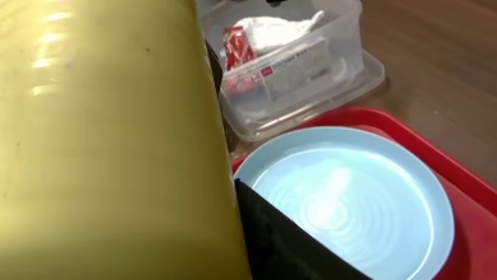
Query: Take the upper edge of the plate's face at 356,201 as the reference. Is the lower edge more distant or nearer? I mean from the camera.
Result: nearer
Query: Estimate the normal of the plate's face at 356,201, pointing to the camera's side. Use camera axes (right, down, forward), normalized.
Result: (-0.28, -0.60, -0.75)
